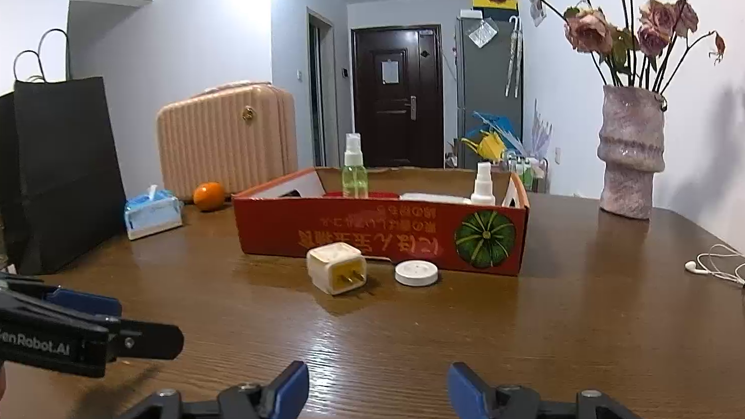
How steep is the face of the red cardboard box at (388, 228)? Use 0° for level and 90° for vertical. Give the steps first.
Normal (right, down, forward): (-0.30, 0.28, -0.91)
Up: (-0.03, -0.97, -0.25)
Result: 88°
